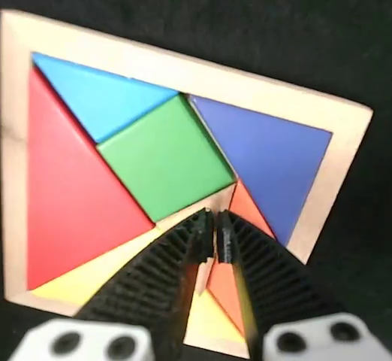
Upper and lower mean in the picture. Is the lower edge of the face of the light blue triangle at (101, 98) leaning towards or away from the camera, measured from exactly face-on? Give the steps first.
Normal (right, down, forward): x=-0.17, y=0.38, z=-0.91
Result: away

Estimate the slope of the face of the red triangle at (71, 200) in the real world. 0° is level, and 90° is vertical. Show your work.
Normal (right, down, forward): x=-0.17, y=0.39, z=-0.90
Up: x=-0.16, y=0.38, z=-0.91
Result: 1 degree

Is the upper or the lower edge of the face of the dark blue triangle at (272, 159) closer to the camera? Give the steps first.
Normal (right, down, forward): x=-0.16, y=0.41, z=-0.90
Result: upper

